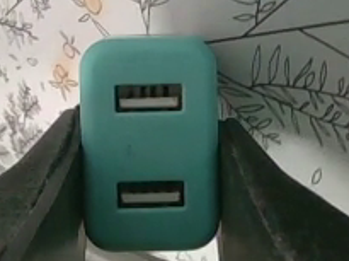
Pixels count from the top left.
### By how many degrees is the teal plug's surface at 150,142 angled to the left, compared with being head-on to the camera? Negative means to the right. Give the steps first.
Normal (right, down, forward): x=0.03, y=0.13, z=-0.99
Result: 0

